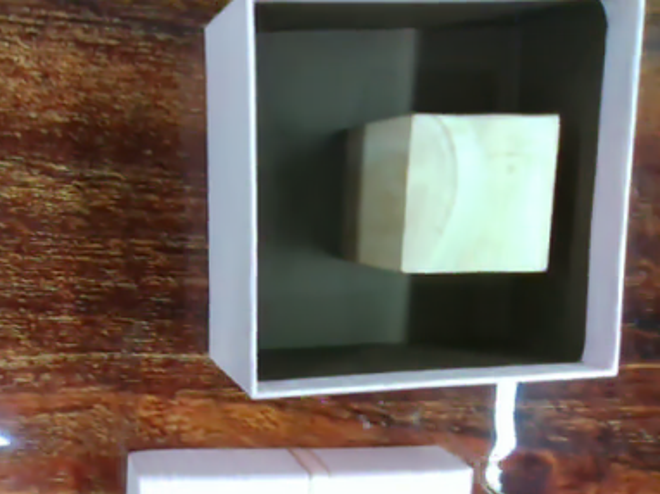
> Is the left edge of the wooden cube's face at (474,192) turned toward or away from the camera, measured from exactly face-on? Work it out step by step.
Normal (right, down, forward): [0.35, 0.08, -0.93]
Result: toward
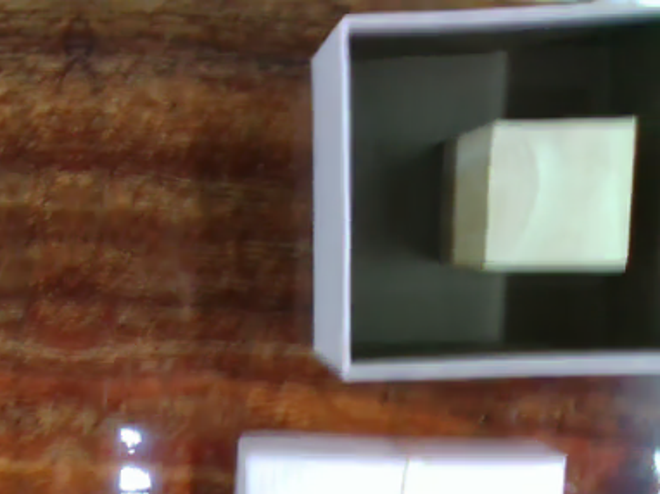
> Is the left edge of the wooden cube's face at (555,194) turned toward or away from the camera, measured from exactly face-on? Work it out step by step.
Normal (right, down, forward): [0.19, 0.00, -0.98]
Result: toward
